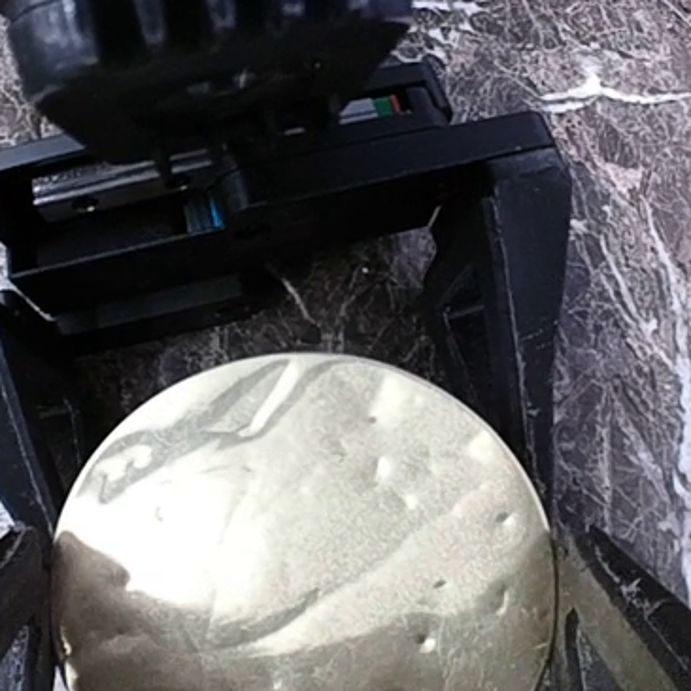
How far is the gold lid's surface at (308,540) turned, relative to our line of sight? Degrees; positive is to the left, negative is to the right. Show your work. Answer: Normal (right, down, forward): [0.05, -0.33, -0.94]
Result: 0
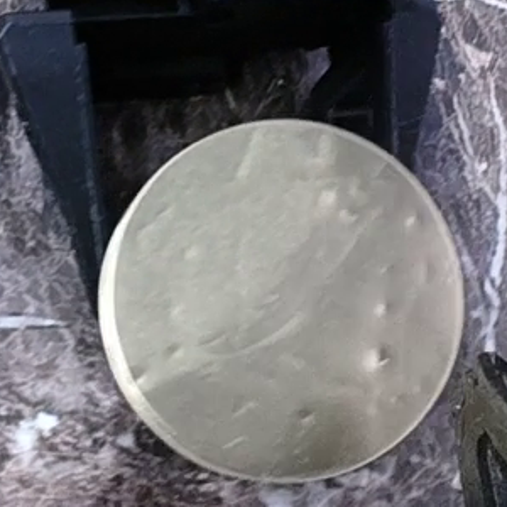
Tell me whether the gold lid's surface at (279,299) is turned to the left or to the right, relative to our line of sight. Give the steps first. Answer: Normal (right, down, forward): [0.26, -0.18, -0.95]
Result: to the right
